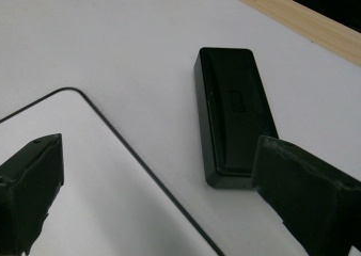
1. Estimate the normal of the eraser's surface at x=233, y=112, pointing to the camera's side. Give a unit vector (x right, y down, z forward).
[0.16, -0.51, -0.84]
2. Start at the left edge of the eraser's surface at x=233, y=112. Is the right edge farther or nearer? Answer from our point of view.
Farther.
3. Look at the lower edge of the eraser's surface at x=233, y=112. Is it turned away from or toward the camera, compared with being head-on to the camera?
Toward.
